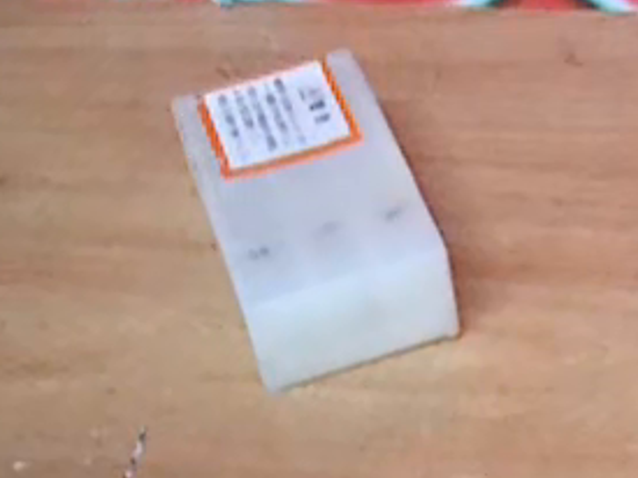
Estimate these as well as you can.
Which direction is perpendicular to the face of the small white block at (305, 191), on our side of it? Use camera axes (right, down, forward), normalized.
x=-0.23, y=-0.86, z=-0.45
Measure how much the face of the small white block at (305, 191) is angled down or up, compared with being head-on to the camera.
63° up
